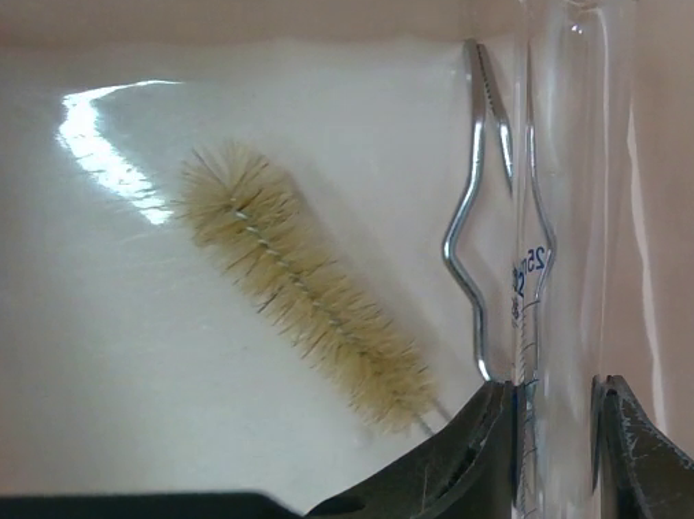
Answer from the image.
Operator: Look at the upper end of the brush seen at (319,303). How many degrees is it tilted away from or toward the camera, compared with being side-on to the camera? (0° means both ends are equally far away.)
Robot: 7° toward.
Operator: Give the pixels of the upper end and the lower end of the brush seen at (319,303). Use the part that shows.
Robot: (191,154) and (431,433)
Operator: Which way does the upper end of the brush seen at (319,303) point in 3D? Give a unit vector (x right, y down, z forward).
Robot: x=-0.60, y=-0.80, z=-0.09
